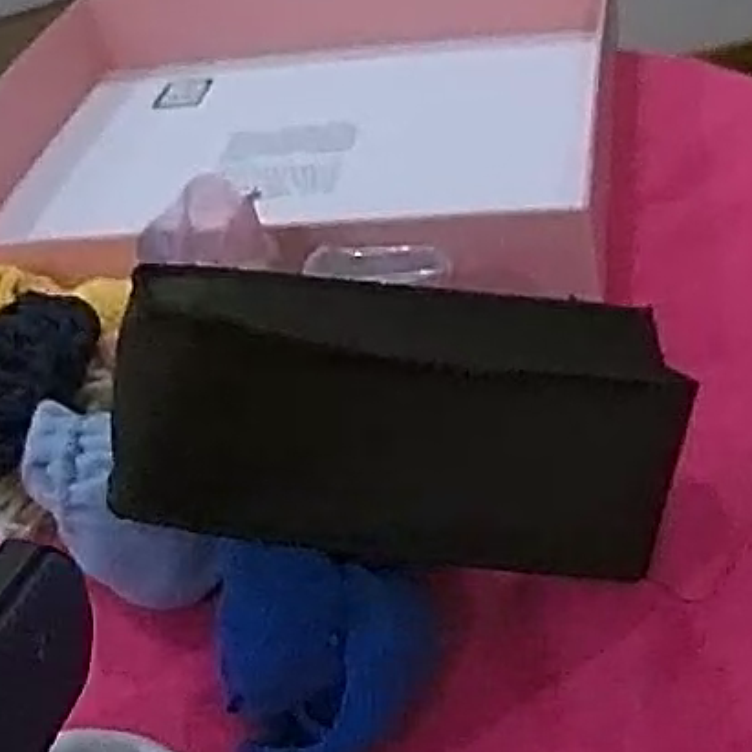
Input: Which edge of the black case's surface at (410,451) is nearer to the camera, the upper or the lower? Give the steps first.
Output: Normal (right, down, forward): (0.12, 0.35, -0.93)
Result: Upper
